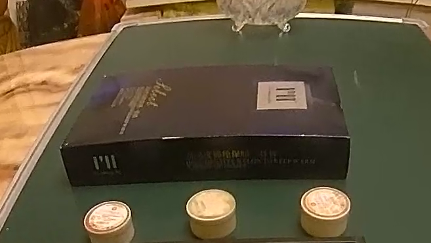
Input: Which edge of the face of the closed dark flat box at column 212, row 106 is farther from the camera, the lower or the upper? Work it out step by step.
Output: Normal (right, down, forward): (-0.08, -0.86, -0.50)
Result: Upper.
